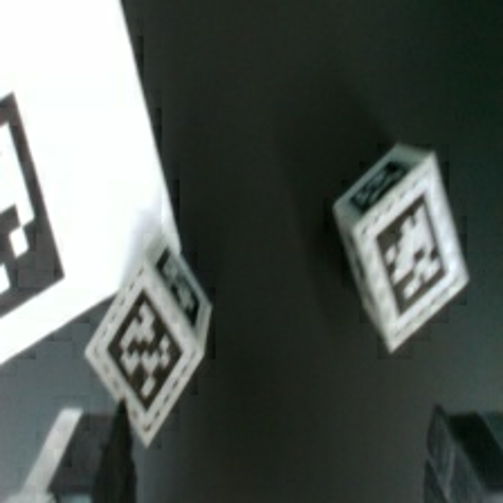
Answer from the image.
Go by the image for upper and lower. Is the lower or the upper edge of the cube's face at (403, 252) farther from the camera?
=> the lower edge
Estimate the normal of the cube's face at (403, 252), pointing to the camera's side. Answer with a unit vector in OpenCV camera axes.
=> x=-0.01, y=0.22, z=-0.98
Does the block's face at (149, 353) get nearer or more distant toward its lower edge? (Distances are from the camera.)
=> more distant
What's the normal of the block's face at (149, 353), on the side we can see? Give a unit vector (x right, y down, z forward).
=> x=0.00, y=0.21, z=-0.98
